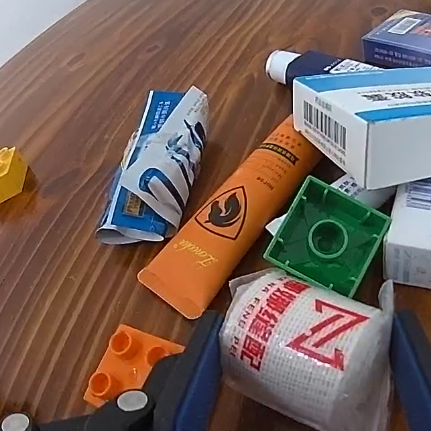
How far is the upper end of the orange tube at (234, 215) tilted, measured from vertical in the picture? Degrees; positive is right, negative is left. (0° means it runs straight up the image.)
39
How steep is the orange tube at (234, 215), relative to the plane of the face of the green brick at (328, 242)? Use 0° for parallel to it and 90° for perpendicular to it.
10°
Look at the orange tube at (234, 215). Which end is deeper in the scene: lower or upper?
the upper end
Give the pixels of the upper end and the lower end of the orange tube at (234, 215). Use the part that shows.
(306, 130) and (164, 302)
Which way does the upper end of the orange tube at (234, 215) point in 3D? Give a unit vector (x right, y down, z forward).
[0.63, -0.76, 0.15]
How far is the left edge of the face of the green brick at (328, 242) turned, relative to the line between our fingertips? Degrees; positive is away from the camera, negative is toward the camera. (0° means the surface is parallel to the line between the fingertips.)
4
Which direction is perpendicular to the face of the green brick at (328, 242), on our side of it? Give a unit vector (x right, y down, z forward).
[-0.28, -0.20, -0.94]
